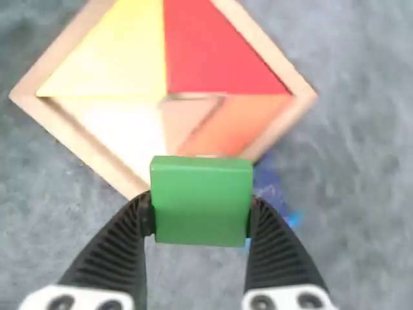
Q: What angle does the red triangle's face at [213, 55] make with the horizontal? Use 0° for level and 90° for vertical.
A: 1°
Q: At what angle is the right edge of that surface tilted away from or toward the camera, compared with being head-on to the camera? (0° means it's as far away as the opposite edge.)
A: Away from the camera by 8°
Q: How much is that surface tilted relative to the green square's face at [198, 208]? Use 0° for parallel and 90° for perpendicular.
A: 12°
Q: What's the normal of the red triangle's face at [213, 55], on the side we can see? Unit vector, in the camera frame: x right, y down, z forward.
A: x=0.12, y=0.23, z=-0.96
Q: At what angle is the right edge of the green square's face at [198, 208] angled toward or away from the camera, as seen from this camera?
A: Toward the camera by 7°
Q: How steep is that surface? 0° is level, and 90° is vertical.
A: 12°
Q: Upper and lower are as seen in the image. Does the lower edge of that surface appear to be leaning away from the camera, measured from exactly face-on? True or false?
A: True
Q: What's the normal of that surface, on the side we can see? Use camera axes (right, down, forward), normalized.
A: x=-0.08, y=0.31, z=-0.95
